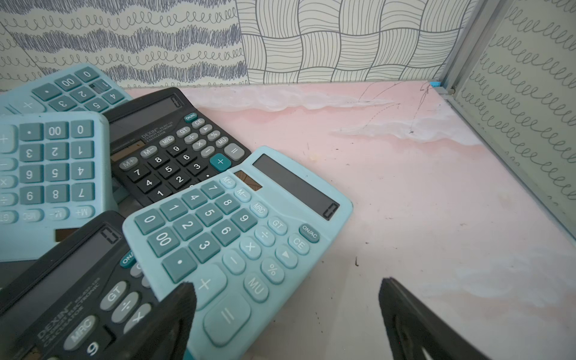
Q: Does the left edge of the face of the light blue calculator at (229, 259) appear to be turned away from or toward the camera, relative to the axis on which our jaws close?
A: Toward.
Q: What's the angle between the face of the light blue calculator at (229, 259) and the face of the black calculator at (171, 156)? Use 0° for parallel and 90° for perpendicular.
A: 17 degrees.
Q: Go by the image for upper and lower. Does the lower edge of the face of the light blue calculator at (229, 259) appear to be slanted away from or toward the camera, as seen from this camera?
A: Toward.
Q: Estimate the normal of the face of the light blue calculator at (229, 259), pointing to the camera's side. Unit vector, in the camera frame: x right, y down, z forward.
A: [0.17, -0.77, -0.61]
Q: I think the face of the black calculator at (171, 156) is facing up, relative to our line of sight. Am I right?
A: Yes.
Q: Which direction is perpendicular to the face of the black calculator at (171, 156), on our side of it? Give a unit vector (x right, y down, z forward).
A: [0.17, -0.56, -0.81]
